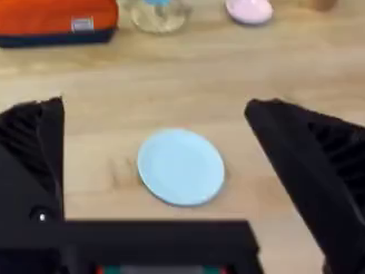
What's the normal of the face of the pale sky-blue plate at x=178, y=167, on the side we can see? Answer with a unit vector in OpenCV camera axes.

(0.12, -0.55, -0.83)

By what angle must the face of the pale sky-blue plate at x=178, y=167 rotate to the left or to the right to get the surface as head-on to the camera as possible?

Turn it to the left by 8 degrees.

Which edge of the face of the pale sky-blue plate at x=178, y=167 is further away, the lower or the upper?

The upper edge.

